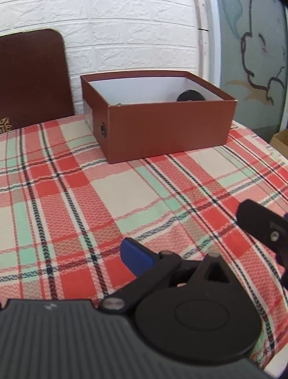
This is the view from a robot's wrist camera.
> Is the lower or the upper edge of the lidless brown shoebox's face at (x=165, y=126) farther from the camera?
the lower edge
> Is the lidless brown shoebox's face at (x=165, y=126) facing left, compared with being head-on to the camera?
no
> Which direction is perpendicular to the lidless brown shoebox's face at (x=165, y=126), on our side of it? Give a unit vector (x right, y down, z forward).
x=0.38, y=0.72, z=-0.58
